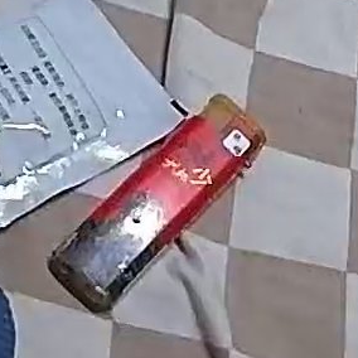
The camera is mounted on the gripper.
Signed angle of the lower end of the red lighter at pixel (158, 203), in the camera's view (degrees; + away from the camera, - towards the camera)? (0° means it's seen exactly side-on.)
-19
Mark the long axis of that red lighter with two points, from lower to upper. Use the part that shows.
(69, 293) and (248, 113)
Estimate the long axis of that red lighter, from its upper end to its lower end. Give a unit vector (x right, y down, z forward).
[-0.66, 0.66, -0.35]
